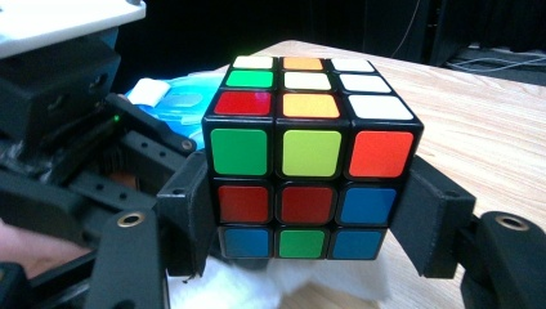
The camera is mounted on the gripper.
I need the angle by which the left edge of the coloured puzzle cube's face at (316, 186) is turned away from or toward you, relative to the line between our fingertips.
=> 1° away
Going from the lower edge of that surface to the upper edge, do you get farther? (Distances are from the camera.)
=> no
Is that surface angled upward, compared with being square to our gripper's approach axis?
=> no
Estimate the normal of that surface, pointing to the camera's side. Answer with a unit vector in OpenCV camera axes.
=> (-0.01, 0.51, -0.86)
